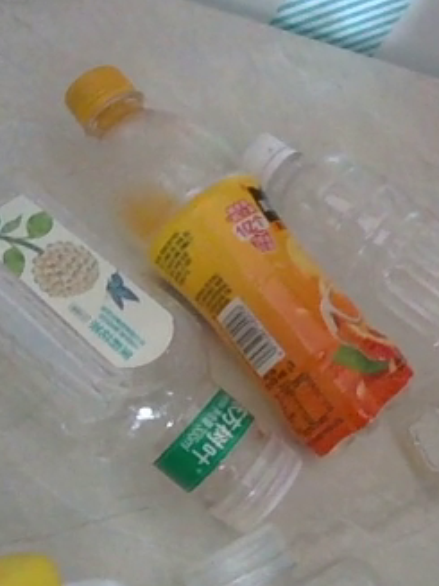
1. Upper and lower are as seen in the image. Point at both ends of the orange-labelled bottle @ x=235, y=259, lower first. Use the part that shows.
x=370, y=421 and x=82, y=76
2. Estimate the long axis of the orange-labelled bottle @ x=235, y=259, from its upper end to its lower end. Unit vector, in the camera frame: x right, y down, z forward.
[0.61, 0.76, -0.22]
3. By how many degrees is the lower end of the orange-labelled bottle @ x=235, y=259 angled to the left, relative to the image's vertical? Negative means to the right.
-40
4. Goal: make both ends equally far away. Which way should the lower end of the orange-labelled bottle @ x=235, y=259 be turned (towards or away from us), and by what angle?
turn it away from us by 15°
